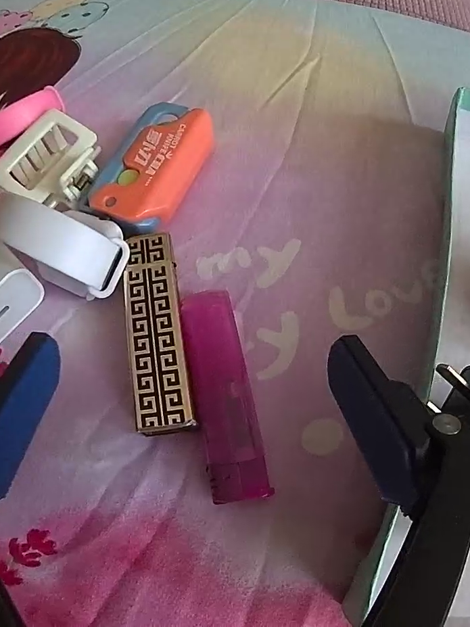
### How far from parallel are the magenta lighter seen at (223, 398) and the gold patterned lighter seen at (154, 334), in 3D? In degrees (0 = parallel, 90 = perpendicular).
5 degrees.

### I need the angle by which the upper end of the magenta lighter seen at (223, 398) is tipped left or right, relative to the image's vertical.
13 degrees left.

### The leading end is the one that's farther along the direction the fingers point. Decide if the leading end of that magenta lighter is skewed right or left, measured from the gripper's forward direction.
Left.

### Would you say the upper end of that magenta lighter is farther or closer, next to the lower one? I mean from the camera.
Farther.

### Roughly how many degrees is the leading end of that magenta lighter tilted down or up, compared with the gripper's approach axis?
36 degrees up.

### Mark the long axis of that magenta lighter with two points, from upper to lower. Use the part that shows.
(199, 292) and (247, 502)

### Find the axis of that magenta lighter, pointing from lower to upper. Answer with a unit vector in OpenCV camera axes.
x=-0.24, y=-0.87, z=0.43

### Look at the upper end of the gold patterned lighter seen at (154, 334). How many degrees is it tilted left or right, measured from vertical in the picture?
5 degrees left.

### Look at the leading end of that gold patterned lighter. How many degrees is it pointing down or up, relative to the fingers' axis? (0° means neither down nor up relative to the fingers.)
39 degrees up.

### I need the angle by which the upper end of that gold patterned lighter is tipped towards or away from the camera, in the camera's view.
23 degrees away.

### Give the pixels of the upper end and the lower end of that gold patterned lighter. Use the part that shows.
(146, 233) and (164, 434)

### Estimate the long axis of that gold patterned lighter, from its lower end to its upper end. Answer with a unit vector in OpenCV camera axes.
x=-0.17, y=-0.91, z=0.39

